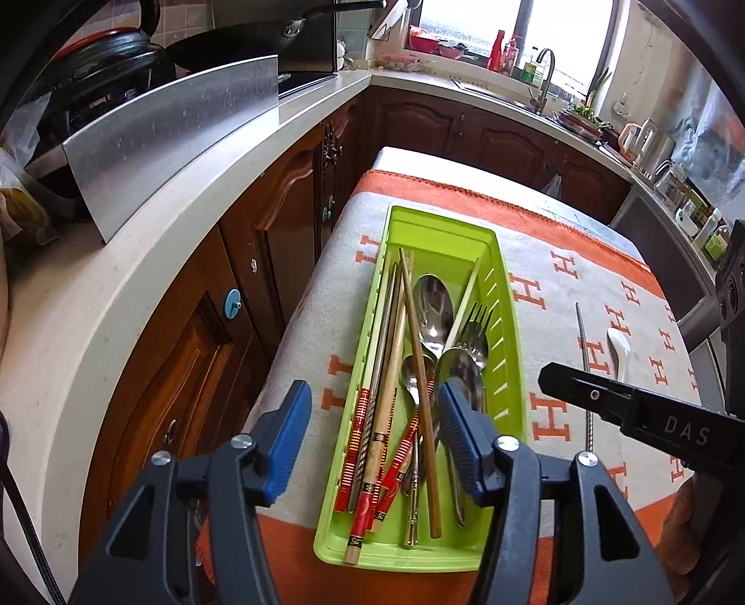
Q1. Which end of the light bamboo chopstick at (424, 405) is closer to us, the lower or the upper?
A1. The lower end.

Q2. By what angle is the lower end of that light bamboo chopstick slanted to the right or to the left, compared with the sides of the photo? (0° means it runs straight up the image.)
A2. To the right by 7°.

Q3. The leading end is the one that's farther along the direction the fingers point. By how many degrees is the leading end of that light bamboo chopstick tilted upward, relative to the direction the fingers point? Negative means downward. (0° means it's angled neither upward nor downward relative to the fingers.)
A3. 42

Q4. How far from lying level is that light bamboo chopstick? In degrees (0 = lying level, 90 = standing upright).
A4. 2°.

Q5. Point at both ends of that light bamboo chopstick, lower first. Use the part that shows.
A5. (437, 538) and (404, 271)

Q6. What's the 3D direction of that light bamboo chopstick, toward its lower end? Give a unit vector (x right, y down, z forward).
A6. x=0.06, y=0.81, z=-0.58

